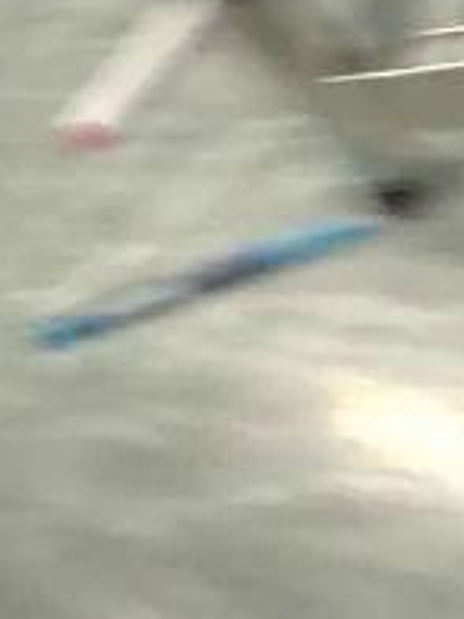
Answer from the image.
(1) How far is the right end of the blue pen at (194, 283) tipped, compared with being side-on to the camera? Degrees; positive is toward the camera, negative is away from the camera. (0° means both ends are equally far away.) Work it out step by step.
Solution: Ends: right (377, 217); left (32, 341)
Axis, left to right (right, down, forward): (0.89, -0.34, -0.31)
Result: 19
